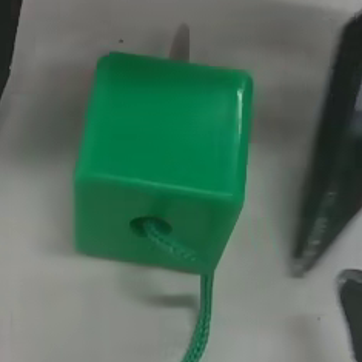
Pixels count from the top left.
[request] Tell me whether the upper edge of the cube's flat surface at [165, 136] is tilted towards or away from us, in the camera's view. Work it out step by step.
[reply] Normal (right, down, forward): x=0.13, y=-0.54, z=-0.83
Result: away
